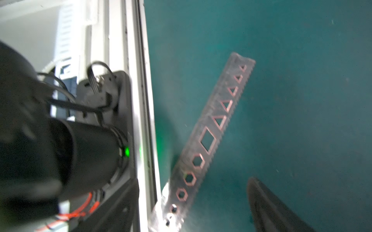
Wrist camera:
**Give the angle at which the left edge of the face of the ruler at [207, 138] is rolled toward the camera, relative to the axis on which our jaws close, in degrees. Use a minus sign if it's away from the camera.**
-7

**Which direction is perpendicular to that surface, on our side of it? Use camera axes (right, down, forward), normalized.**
(-0.15, -0.26, -0.95)

